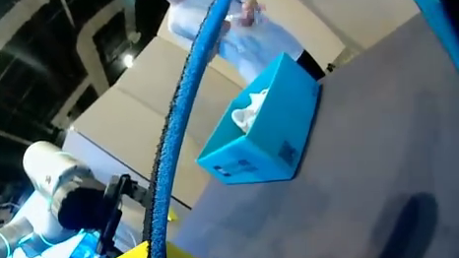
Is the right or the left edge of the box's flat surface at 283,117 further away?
right
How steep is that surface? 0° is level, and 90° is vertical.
89°
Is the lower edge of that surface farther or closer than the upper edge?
closer
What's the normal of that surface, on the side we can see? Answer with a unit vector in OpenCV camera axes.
x=0.43, y=-0.26, z=-0.87
